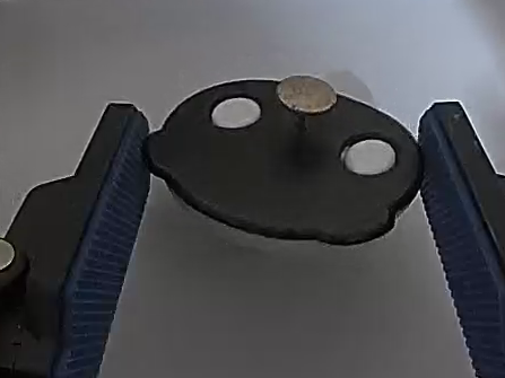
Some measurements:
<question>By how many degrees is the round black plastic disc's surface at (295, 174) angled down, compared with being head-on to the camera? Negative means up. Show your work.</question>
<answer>Normal (right, down, forward): [-0.02, -0.39, -0.92]
Result: -24</answer>
